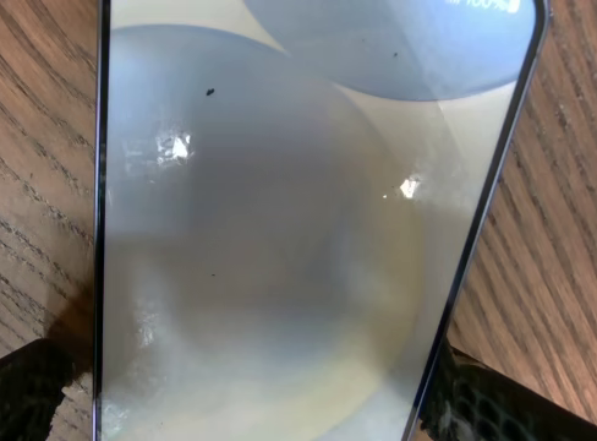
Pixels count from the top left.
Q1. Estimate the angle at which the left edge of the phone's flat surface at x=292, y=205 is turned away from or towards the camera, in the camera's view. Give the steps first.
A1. Normal (right, down, forward): (0.14, 0.30, -0.94)
Result: 8 deg towards

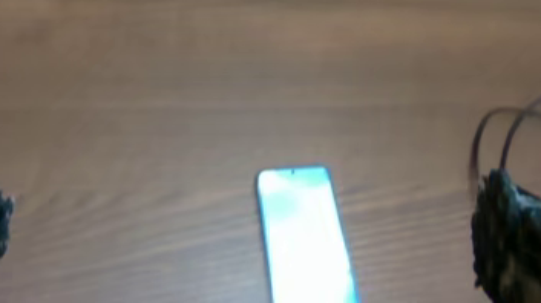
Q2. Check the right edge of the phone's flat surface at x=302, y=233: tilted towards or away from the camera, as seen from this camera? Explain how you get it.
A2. Normal (right, down, forward): (0.17, -0.41, -0.90)
Result: Away

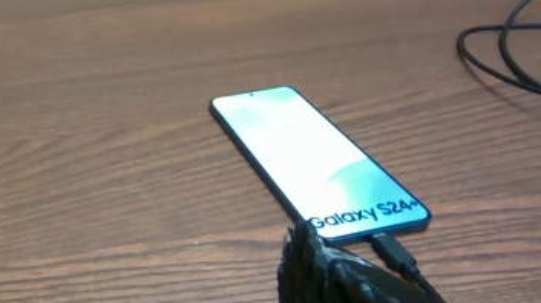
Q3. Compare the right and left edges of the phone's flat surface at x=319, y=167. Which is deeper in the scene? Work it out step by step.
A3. Normal (right, down, forward): (0.13, -0.78, -0.62)
Result: Right

